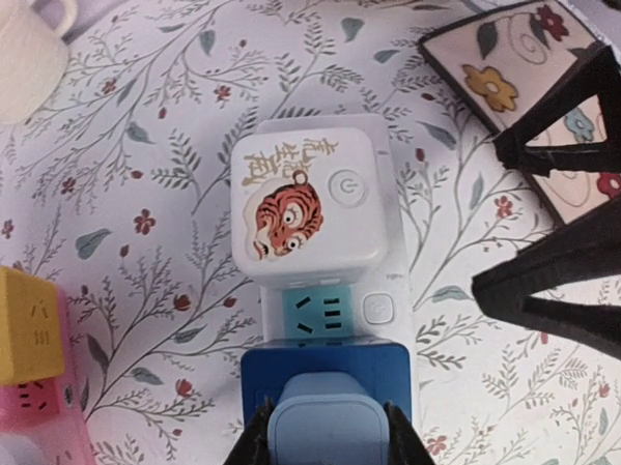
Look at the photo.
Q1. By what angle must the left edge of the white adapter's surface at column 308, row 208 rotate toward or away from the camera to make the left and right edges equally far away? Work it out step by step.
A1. Normal (right, down, forward): [0.01, -0.25, -0.97]
Result: 0 degrees

